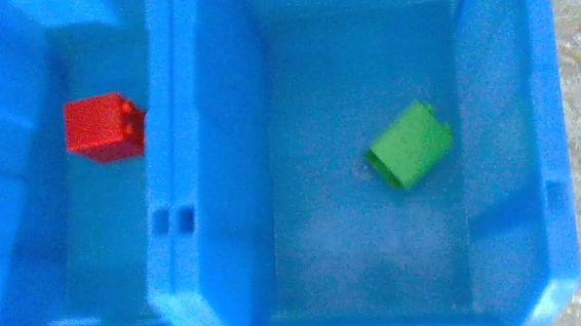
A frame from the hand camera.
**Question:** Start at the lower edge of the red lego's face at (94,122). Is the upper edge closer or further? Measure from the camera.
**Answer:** Further

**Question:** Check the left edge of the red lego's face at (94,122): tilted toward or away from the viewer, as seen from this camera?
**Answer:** Away

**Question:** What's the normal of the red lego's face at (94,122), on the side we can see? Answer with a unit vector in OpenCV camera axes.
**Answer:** x=-0.17, y=-0.25, z=-0.95

